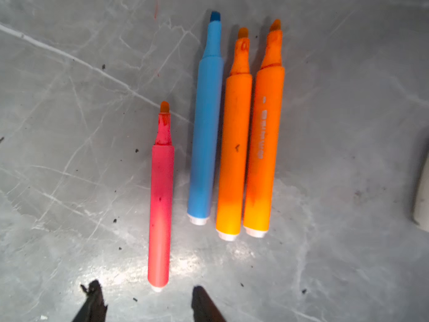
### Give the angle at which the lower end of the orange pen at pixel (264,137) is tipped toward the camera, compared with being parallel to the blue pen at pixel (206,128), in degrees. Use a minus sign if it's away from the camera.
0

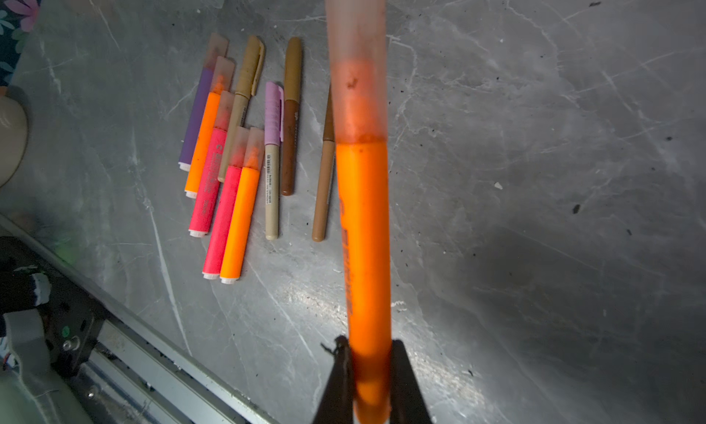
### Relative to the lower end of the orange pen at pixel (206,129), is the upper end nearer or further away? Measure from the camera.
Further away.

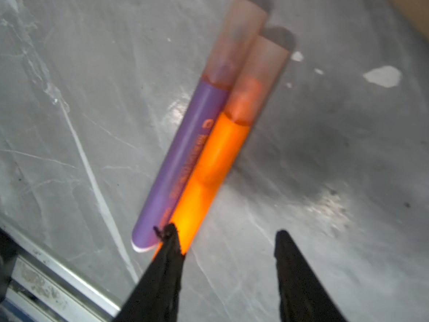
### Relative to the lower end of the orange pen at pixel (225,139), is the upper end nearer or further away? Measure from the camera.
Nearer.

